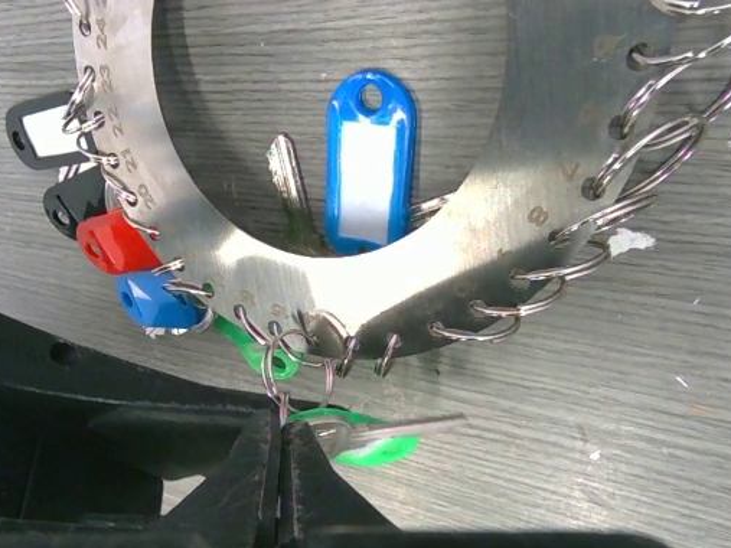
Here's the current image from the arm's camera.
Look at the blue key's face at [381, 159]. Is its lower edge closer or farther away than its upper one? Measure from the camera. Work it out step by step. Normal (right, down, forward): (-0.37, 0.38, -0.85)
Result: Farther away
